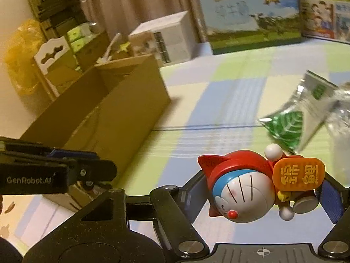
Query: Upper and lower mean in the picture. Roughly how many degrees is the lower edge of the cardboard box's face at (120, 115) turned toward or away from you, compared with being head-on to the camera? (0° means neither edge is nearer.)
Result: 1° away from me
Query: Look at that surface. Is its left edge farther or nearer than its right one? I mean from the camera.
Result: nearer
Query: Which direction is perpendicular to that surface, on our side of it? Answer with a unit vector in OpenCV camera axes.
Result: [0.85, 0.03, -0.52]
